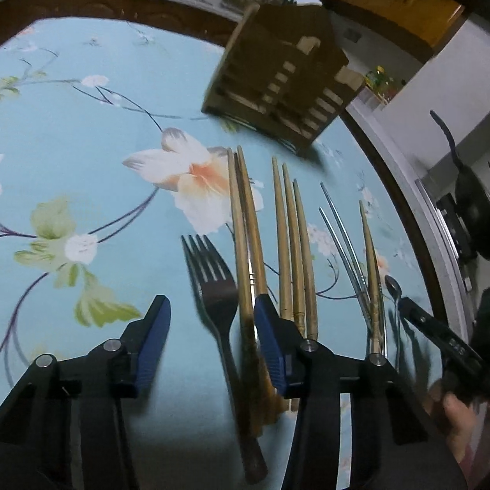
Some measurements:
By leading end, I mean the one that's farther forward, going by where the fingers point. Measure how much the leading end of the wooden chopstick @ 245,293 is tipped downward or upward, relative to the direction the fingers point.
Upward by 46 degrees

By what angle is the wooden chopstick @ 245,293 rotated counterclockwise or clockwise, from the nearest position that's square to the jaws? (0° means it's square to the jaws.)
Counterclockwise by 3 degrees

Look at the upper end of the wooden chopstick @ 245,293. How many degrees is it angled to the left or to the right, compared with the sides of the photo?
To the left by 5 degrees

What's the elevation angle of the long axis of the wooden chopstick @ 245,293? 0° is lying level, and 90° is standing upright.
0 degrees

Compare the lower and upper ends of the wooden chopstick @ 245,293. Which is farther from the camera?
The upper end

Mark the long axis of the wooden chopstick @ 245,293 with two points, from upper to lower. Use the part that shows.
228,149 and 253,436

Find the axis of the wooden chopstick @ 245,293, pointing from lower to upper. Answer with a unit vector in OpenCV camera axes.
x=-0.10, y=-0.89, z=0.45

